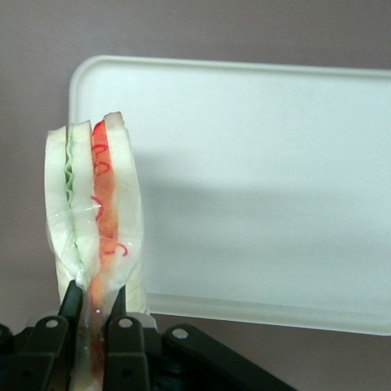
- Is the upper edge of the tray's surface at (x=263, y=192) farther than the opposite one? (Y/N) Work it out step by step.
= Normal (right, down, forward): [0.13, 0.21, -0.97]
Result: N
